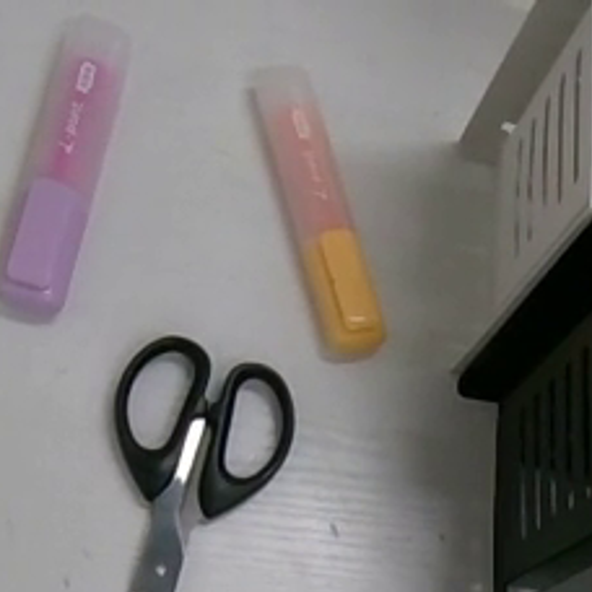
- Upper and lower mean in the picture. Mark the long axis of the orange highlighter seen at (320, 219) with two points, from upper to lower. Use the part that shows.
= (274, 66) and (362, 356)
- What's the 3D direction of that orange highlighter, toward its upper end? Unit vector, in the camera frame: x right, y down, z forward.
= [-0.25, -0.86, 0.44]
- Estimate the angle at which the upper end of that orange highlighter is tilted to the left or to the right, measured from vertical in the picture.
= to the left by 17°
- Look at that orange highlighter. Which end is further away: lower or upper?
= the upper end
